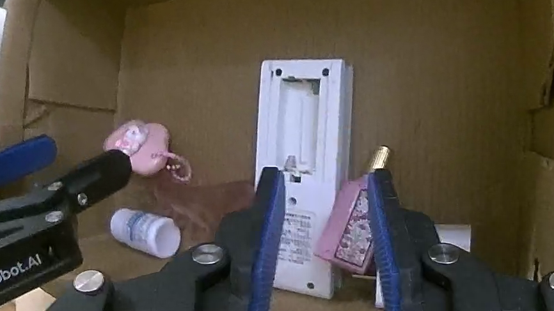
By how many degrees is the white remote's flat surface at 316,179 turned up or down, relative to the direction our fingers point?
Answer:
up by 23 deg
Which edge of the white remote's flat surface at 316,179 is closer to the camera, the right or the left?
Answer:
the right edge
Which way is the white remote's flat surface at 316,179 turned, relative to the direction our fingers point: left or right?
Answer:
left
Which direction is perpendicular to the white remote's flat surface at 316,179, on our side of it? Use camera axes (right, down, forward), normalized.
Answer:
x=-0.51, y=0.03, z=-0.86
